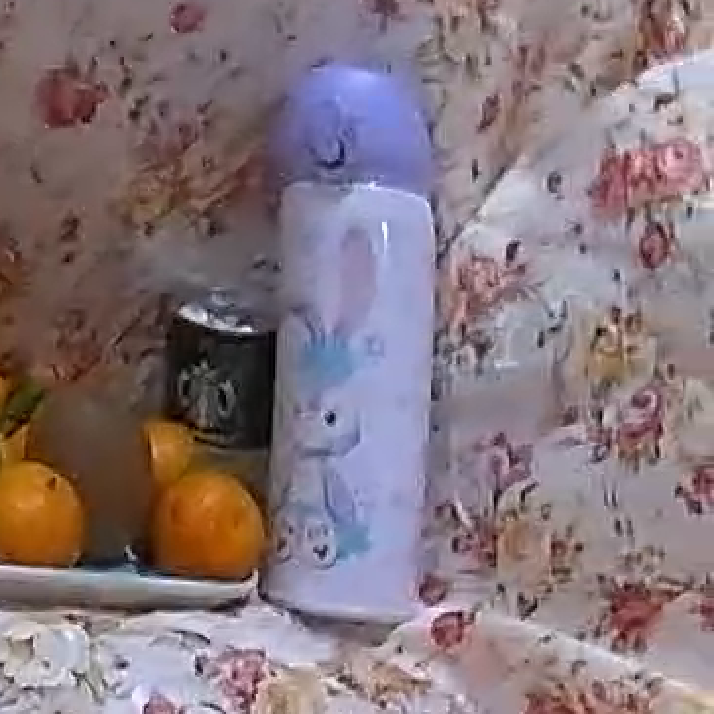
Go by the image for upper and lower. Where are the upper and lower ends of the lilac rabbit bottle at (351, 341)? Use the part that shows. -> (336, 63) and (339, 619)
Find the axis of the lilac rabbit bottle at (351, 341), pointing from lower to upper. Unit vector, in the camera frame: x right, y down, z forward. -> x=0.03, y=-1.00, z=0.05
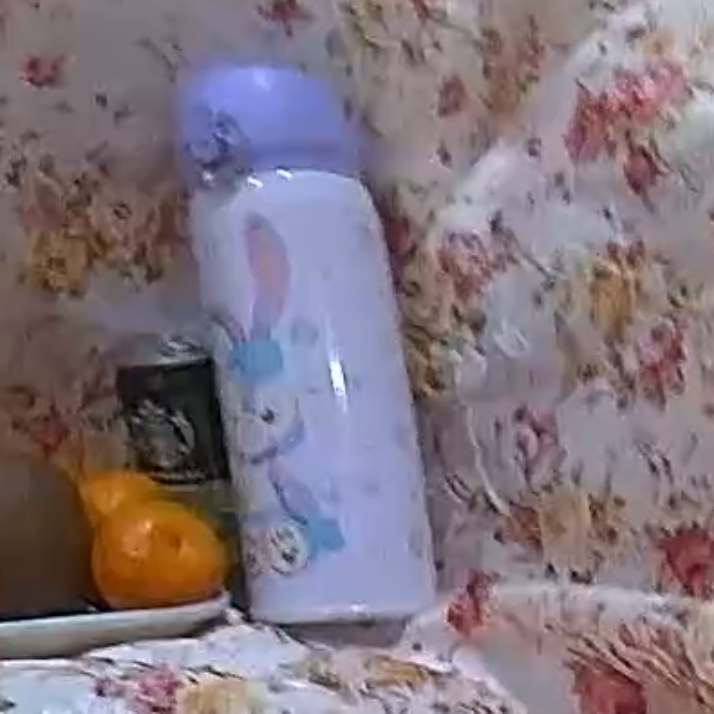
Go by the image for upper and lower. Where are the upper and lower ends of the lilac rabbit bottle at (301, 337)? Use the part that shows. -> (244, 61) and (339, 620)
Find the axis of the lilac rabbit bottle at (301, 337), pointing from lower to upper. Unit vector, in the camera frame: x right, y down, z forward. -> x=-0.10, y=-0.98, z=0.16
